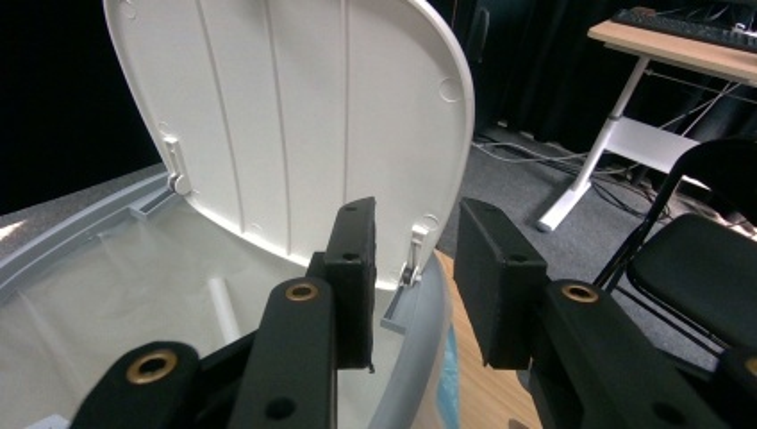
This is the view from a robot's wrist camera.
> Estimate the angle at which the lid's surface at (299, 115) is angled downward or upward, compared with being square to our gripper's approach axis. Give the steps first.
Normal (right, down, forward): (-0.40, 0.59, -0.70)
Fingers: (-0.01, -0.30, 0.96)
Result: downward by 23 degrees
